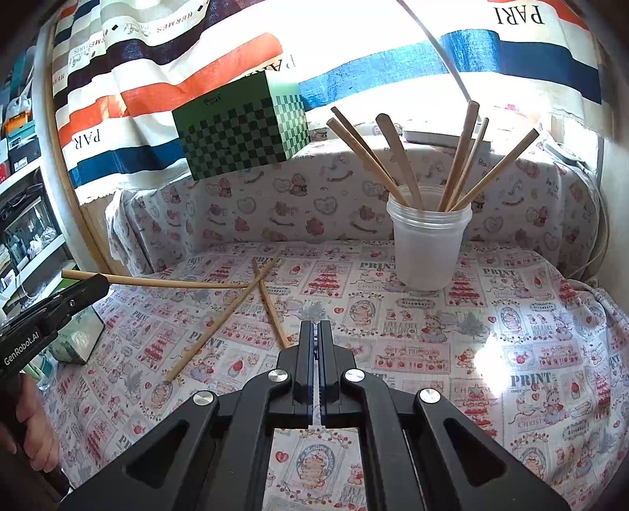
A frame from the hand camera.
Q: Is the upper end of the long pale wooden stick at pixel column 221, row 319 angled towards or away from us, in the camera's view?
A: away
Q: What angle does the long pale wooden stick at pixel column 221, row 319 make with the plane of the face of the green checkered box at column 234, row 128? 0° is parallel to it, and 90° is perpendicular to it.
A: 77 degrees
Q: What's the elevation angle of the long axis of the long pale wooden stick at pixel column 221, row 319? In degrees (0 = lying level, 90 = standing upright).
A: 0 degrees
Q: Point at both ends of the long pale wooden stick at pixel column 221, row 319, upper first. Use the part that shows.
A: column 277, row 258 and column 167, row 381
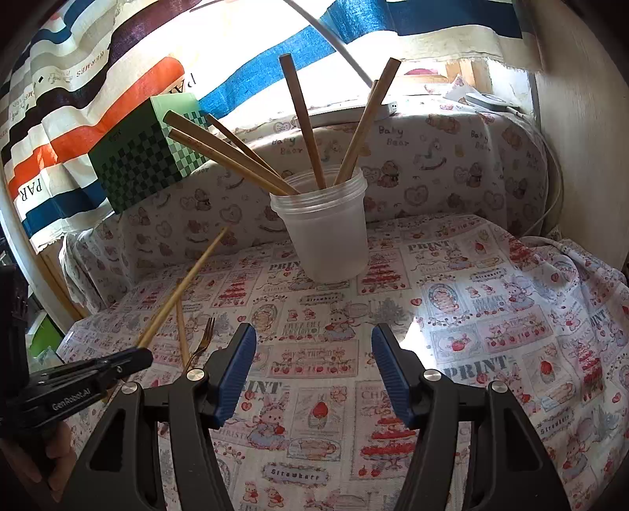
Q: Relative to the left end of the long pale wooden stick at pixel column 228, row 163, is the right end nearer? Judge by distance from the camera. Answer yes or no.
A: no
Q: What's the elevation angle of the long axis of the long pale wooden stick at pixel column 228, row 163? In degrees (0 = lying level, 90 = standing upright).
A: 51 degrees
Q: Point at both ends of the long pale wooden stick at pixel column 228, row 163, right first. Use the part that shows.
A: column 286, row 197 and column 169, row 132
